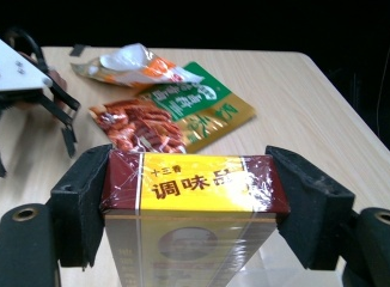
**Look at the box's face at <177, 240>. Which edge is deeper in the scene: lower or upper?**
Lower

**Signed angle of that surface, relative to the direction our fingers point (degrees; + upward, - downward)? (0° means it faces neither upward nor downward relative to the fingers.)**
-29

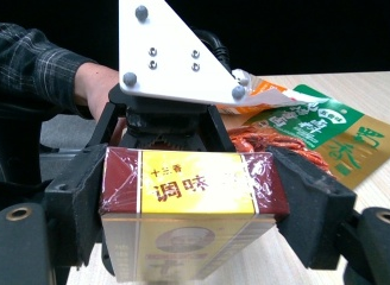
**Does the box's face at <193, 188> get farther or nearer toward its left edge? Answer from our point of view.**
Nearer

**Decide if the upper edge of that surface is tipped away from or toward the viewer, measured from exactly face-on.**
Away

